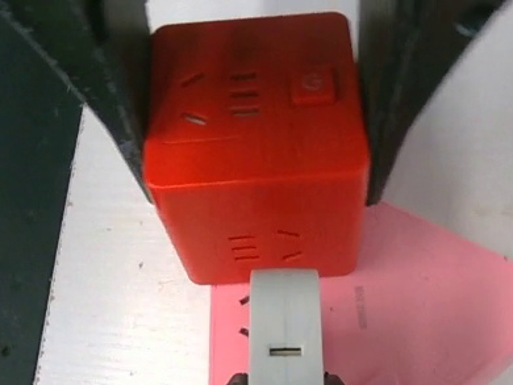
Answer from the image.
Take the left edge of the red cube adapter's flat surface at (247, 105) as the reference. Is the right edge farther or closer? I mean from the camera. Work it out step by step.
Normal (right, down, forward): x=-0.11, y=-0.55, z=-0.83
Result: Closer
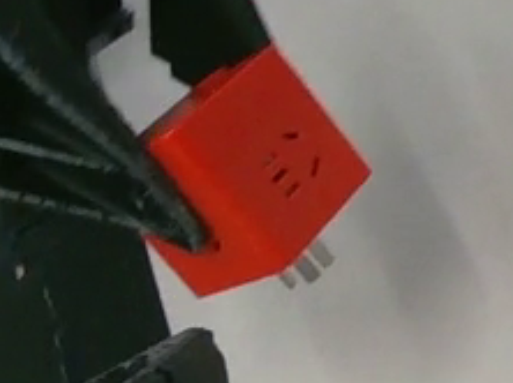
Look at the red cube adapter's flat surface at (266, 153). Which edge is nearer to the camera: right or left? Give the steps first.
Normal (right, down, forward): x=0.54, y=-0.25, z=-0.80
Result: Left
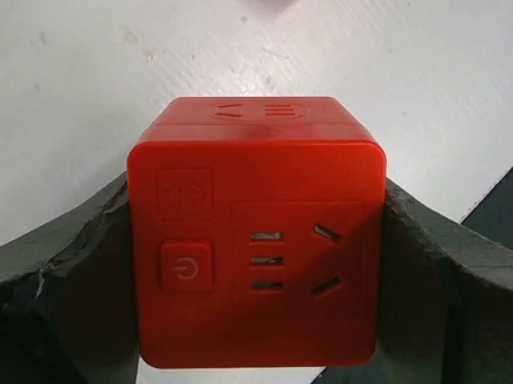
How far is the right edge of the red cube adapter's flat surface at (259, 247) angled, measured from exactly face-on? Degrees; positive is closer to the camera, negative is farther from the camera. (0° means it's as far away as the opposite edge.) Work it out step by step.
Normal (right, down, forward): x=-0.01, y=0.24, z=-0.97
Result: 0
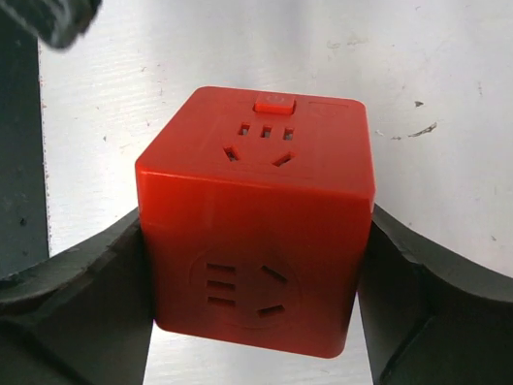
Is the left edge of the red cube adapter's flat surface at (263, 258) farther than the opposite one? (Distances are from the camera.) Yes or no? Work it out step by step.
Normal (right, down, forward): x=-0.17, y=0.51, z=-0.84
Result: Yes
